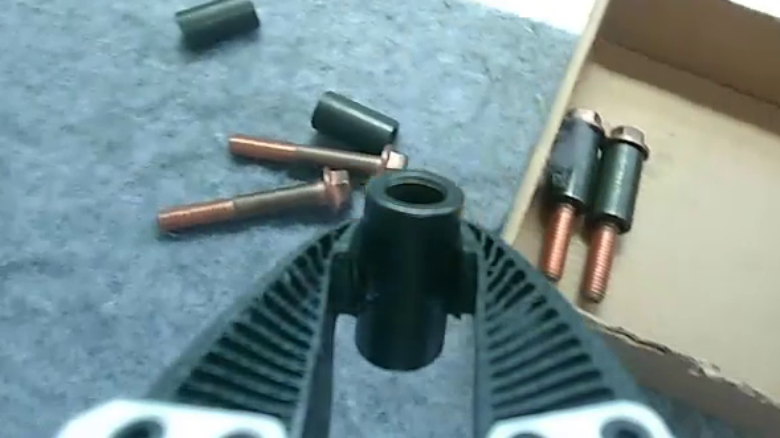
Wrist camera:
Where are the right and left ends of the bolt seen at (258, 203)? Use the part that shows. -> (349, 187) and (157, 221)
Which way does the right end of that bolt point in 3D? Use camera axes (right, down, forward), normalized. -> [0.99, -0.17, -0.02]
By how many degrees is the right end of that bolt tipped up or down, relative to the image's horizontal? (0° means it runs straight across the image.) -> up by 10 degrees
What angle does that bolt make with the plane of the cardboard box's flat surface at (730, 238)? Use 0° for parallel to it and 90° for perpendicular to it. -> 5 degrees
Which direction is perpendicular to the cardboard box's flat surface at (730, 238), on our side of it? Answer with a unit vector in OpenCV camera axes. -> [0.01, -0.36, -0.93]
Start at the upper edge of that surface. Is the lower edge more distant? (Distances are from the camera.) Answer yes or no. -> no
